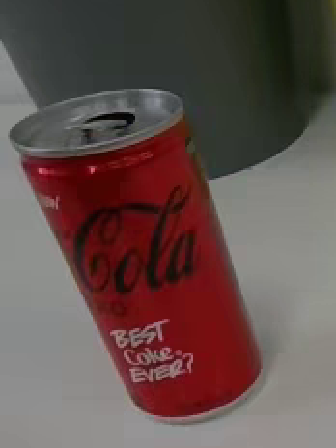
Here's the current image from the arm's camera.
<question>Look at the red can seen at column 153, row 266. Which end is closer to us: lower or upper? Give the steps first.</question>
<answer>Ends: lower column 212, row 413; upper column 85, row 97
Axis, upper to lower (right, down, forward): [0.28, 0.87, 0.40]
Result: Upper.</answer>
